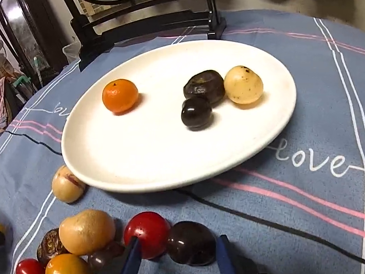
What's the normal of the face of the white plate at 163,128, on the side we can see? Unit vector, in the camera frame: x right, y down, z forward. (-0.26, -0.67, -0.69)
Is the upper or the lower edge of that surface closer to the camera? Lower
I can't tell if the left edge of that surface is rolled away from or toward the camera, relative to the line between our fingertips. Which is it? Away
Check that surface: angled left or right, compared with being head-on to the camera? Left
